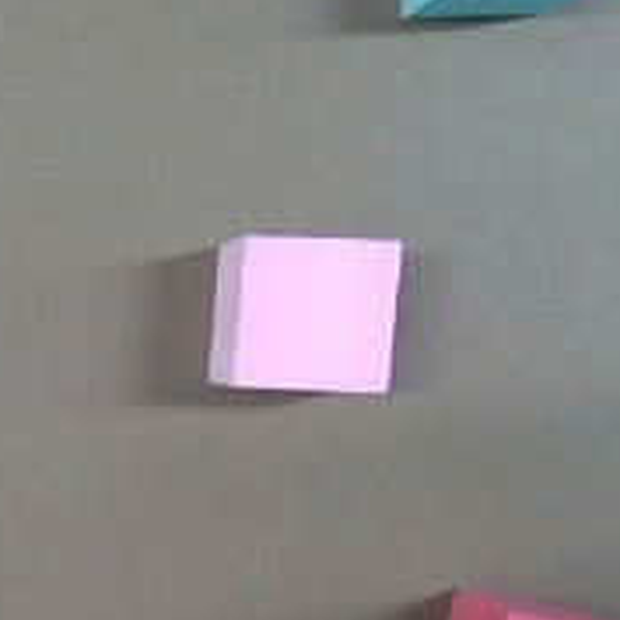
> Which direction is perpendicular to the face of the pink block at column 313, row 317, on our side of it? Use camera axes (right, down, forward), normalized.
x=0.25, y=-0.03, z=-0.97
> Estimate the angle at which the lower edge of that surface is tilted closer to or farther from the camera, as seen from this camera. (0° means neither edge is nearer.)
Closer by 1°
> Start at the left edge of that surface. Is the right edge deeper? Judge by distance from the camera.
Yes
